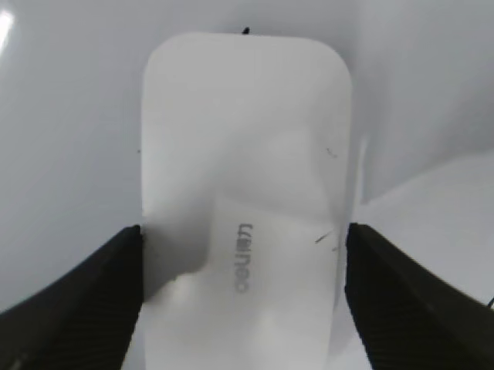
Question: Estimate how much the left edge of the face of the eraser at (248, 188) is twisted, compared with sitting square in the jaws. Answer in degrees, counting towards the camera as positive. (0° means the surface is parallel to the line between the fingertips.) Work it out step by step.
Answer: Normal (right, down, forward): [0.04, 0.20, -0.98]
Line between the fingertips: [1.00, -0.01, 0.02]
Result: 1

